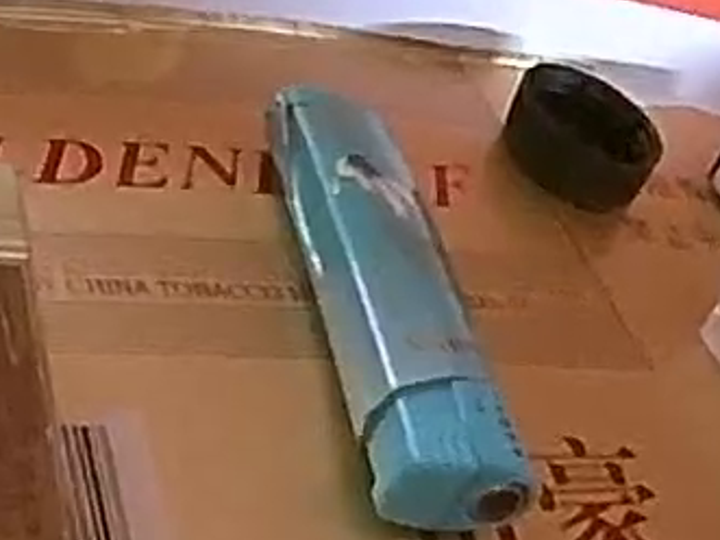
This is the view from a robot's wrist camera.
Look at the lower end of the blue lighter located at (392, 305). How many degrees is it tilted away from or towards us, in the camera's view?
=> 44 deg towards.
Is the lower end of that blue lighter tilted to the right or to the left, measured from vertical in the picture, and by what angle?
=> 19 deg right.
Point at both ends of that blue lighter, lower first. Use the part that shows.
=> (465, 534) and (307, 79)
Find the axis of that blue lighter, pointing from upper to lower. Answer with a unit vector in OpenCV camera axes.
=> x=0.23, y=0.68, z=-0.70
